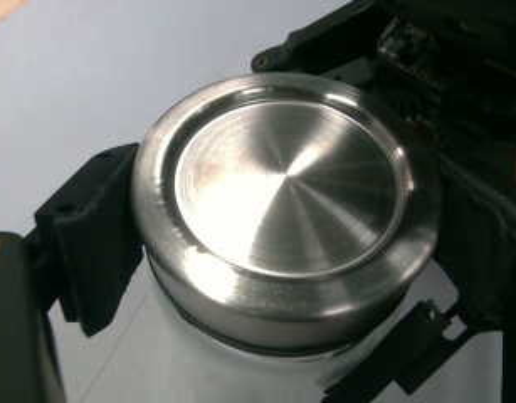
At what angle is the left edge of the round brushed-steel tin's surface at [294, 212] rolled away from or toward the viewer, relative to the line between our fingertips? toward by 1°
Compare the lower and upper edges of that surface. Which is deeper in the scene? upper
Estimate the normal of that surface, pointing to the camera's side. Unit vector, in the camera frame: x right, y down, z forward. [0.01, -0.52, -0.86]
